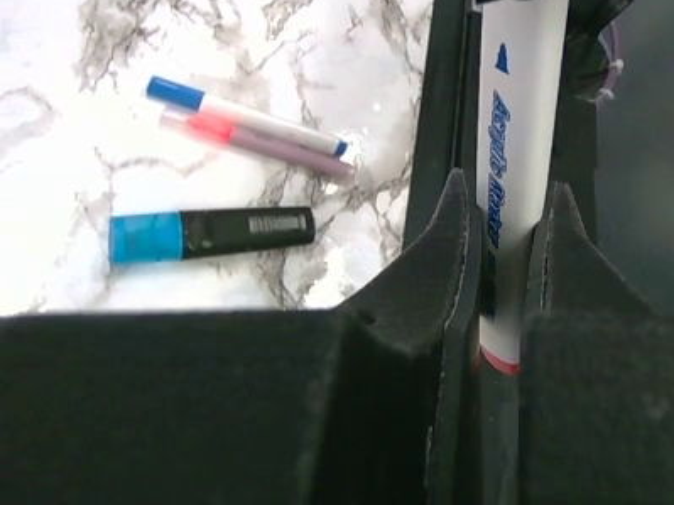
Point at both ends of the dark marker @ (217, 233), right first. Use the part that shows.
(314, 225) and (108, 242)

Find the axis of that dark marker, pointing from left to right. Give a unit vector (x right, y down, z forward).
x=0.93, y=-0.08, z=0.36

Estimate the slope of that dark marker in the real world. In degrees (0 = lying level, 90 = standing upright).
3°

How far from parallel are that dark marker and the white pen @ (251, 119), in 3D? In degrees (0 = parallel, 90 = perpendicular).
23°

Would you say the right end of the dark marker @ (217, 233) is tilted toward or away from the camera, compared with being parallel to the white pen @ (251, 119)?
away from the camera

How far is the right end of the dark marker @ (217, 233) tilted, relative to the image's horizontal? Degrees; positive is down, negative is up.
-5

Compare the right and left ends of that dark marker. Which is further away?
the right end

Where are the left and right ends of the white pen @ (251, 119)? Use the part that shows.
(147, 85) and (345, 150)

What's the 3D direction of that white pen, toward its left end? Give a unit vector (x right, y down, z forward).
x=-0.94, y=-0.28, z=-0.18

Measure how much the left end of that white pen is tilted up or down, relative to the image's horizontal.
18° up

